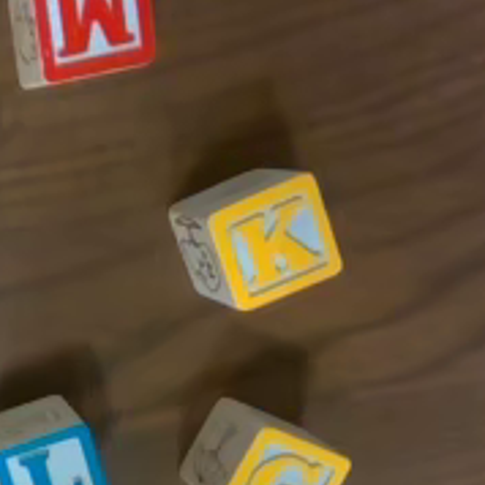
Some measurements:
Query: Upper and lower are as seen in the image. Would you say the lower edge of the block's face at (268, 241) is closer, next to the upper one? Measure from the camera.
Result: No
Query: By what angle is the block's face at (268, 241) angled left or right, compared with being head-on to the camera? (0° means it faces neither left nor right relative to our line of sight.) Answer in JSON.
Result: {"direction": "right", "degrees": 25}
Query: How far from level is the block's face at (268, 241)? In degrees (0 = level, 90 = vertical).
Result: 1 degree
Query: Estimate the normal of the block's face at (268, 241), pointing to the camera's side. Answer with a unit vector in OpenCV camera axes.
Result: (0.39, 0.13, -0.91)
